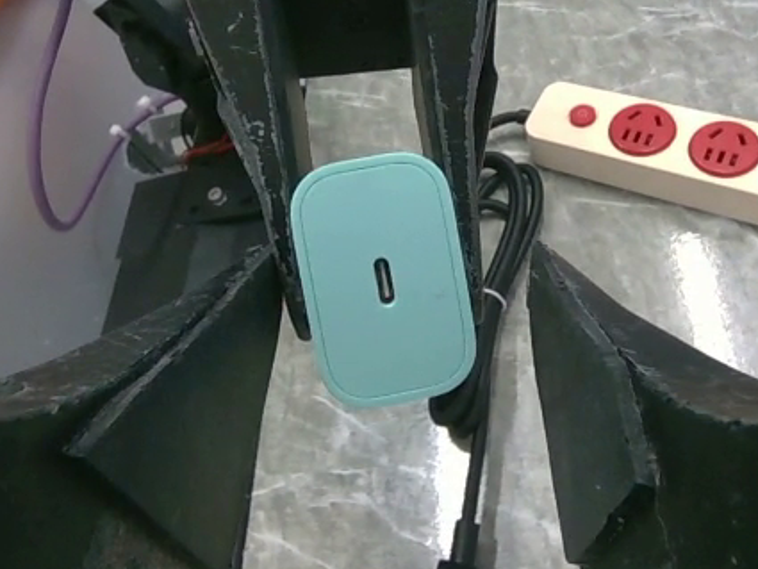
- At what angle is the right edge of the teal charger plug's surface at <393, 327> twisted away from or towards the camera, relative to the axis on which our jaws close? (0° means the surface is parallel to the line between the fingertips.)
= 4° away
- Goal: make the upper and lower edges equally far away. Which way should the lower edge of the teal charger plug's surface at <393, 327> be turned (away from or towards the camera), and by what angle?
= turn it 16° towards the camera
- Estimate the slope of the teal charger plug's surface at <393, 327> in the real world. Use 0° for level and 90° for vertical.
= 44°
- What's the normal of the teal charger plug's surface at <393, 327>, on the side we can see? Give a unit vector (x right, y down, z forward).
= [-0.01, 0.23, -0.97]
